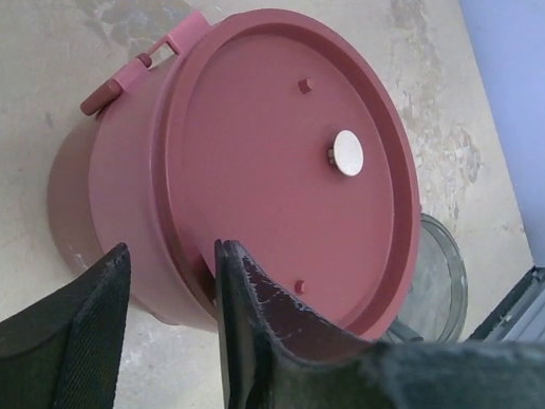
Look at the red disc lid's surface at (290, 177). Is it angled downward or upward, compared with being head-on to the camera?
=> up
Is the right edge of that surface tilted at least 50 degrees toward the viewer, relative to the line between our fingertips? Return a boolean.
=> false
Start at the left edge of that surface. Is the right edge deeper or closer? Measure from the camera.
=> deeper
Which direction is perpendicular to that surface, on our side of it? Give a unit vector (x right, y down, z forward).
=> (0.68, -0.11, -0.73)
